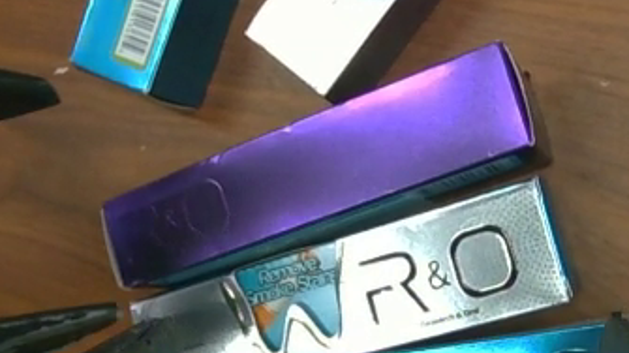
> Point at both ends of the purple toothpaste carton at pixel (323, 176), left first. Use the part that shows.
(109, 261) and (532, 94)
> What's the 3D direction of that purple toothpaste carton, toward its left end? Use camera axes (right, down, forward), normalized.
x=-0.86, y=0.34, z=0.38
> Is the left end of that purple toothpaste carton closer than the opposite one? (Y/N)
N
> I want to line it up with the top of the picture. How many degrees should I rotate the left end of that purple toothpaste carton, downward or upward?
turn it 22 degrees upward
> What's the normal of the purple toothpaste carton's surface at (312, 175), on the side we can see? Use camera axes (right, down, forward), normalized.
x=-0.42, y=-0.06, z=-0.90
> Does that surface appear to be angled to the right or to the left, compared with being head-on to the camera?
to the left
